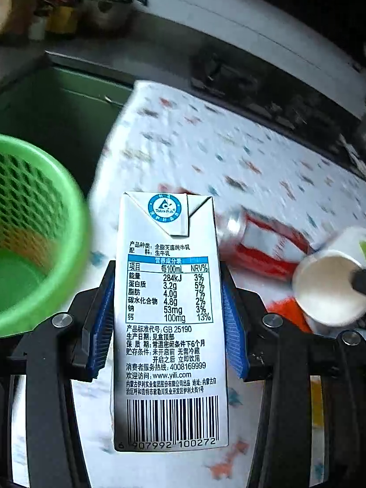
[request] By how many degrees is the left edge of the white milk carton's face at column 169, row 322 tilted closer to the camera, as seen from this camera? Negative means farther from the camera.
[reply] 8
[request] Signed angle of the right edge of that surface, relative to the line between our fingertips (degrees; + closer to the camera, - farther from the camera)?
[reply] -7
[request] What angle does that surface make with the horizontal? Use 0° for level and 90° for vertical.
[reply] 17 degrees
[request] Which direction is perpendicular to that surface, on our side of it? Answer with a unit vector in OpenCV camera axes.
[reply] [0.18, -0.40, -0.90]
